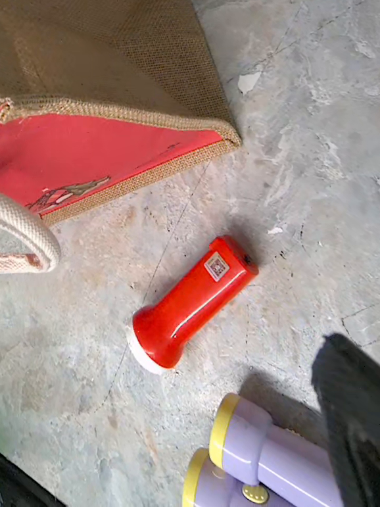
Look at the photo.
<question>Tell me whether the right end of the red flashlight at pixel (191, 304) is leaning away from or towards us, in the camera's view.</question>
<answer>towards</answer>
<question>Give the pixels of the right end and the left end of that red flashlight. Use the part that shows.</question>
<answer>(245, 251) and (136, 359)</answer>
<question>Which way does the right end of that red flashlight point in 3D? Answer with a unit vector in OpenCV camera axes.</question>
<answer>x=0.68, y=-0.66, z=-0.32</answer>
